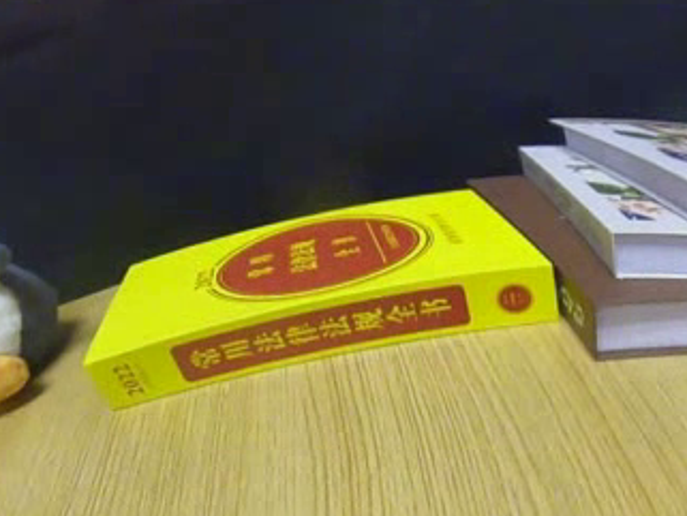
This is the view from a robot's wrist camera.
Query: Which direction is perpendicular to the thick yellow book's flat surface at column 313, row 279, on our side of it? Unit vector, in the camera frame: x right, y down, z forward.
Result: x=-0.24, y=-0.90, z=-0.37
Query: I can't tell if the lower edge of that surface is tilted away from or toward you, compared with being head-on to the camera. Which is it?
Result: toward
